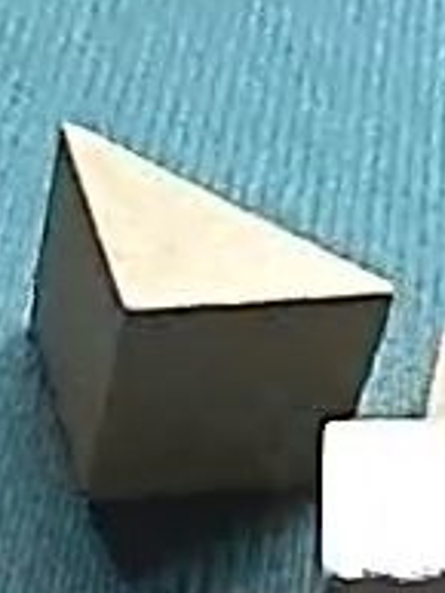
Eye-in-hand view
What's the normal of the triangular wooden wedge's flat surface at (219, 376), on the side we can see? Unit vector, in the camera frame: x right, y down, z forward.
x=0.23, y=0.72, z=-0.66
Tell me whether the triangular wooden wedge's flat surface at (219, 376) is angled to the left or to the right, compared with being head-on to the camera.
right
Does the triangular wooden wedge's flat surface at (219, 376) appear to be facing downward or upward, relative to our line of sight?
down
